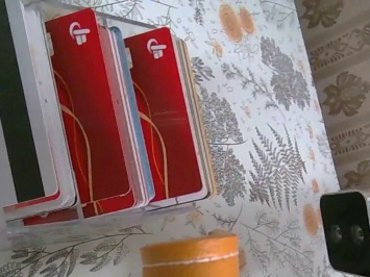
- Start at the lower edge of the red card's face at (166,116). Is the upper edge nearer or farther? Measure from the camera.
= Farther
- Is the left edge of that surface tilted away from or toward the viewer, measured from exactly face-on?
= Away
